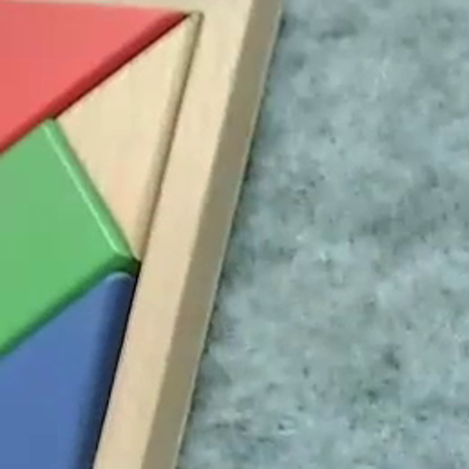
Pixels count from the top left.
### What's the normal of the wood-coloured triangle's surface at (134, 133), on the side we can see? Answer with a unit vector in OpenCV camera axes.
(-0.52, -0.31, -0.80)

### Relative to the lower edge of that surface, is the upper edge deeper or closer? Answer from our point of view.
deeper

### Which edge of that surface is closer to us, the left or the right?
right

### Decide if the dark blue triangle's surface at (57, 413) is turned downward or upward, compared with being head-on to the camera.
up

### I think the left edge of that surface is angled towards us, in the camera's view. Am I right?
no

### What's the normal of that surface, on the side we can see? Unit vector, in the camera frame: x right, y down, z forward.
(-0.50, -0.34, -0.79)

